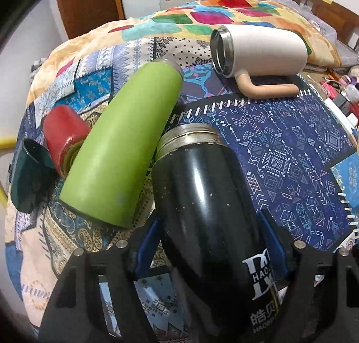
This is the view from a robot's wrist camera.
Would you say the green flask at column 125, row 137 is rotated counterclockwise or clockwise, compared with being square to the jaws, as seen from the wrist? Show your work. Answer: Ends: upper column 172, row 60; lower column 95, row 221
Axis, lower to upper (right, down, forward): [0.23, -0.90, 0.38]
Fingers: [0.18, -0.27, 0.95]
Result: clockwise
